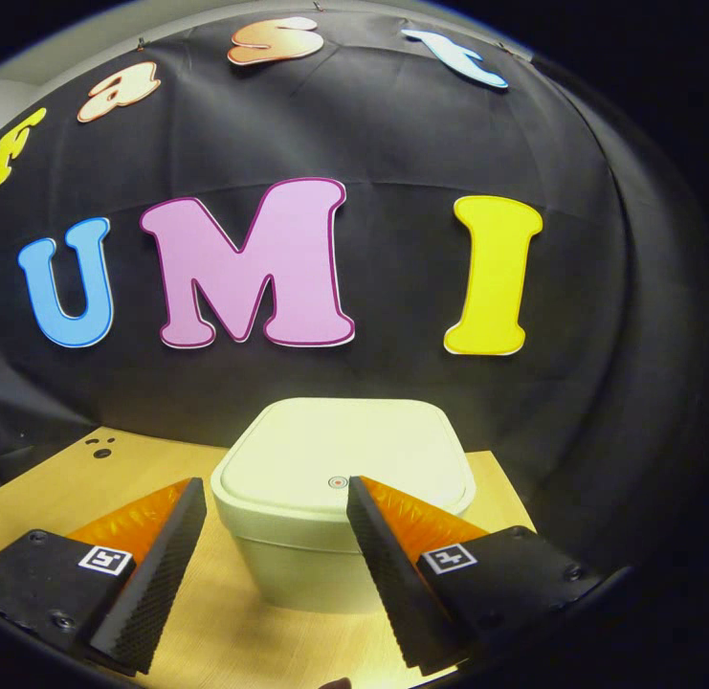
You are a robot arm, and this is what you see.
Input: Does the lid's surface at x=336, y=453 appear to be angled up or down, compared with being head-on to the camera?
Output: up
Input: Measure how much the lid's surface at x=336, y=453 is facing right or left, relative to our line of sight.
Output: 3° right
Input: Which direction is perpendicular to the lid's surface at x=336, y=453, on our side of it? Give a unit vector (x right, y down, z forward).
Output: x=0.01, y=-0.97, z=-0.26
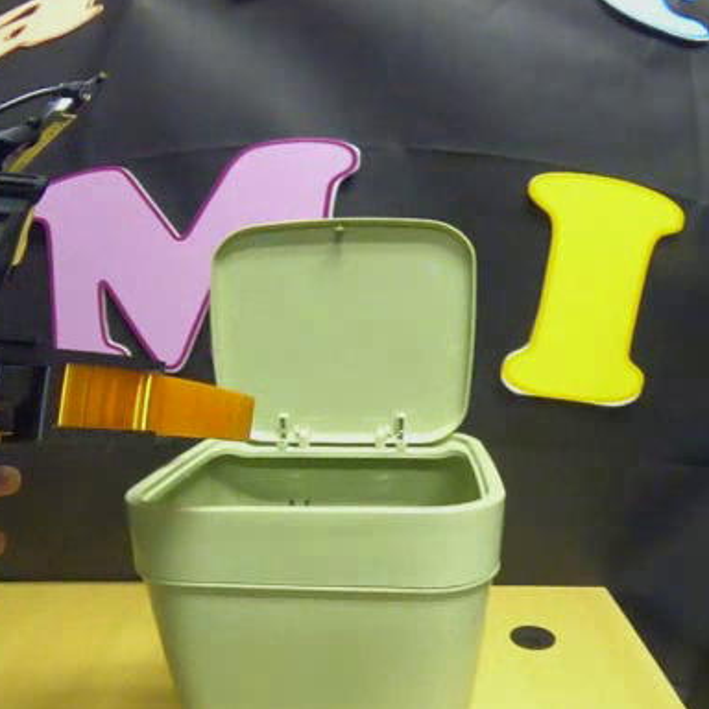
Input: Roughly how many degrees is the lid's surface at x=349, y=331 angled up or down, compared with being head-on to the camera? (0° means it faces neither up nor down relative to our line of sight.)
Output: 5° down
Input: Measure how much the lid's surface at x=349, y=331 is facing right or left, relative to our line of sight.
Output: 8° left
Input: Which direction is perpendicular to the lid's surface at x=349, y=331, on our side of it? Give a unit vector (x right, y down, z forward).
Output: x=-0.13, y=0.13, z=-0.98
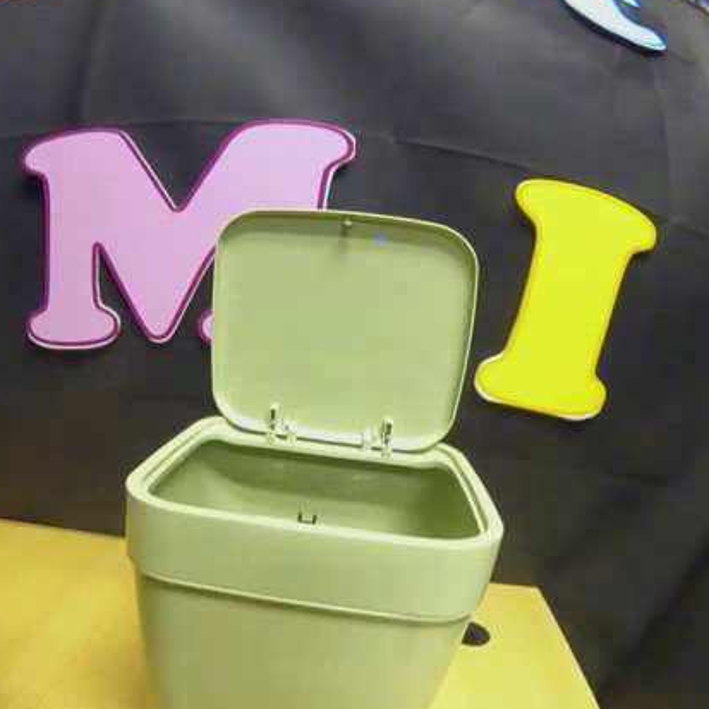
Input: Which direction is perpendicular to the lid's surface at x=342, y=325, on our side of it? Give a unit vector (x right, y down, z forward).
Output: x=-0.07, y=0.16, z=-0.98
